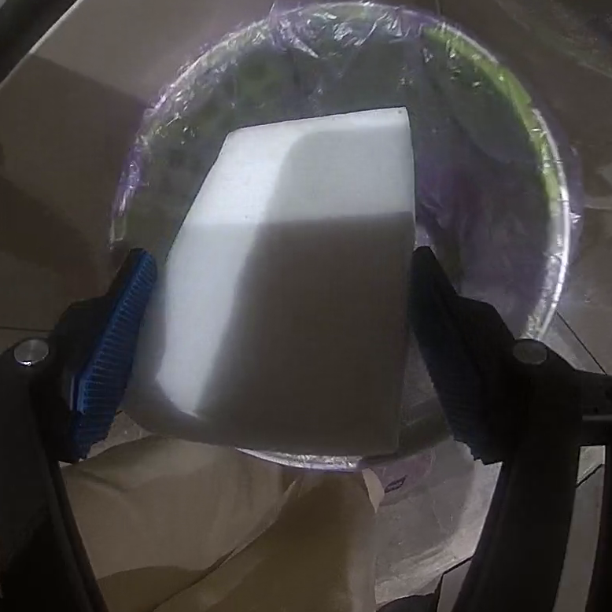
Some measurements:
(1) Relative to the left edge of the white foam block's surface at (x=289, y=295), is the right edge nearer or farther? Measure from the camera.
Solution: Nearer
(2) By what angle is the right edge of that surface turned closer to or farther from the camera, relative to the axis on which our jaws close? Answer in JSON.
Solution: {"direction": "closer", "degrees": 11}
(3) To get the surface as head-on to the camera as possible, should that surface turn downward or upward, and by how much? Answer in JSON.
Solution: {"turn": "down", "degrees": 32}
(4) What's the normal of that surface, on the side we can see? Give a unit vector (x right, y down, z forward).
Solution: (-0.14, -0.51, -0.85)
